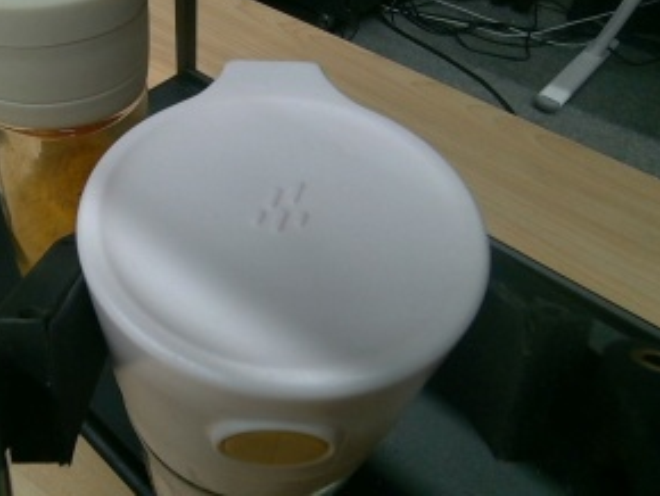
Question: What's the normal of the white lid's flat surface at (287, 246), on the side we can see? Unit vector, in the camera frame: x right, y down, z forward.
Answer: (0.17, -0.56, -0.81)

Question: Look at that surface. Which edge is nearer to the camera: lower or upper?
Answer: the lower edge

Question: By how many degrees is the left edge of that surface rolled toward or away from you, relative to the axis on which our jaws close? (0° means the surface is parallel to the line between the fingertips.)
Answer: 2° away from me

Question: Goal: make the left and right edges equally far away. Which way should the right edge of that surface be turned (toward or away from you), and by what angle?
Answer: turn it 7° toward me

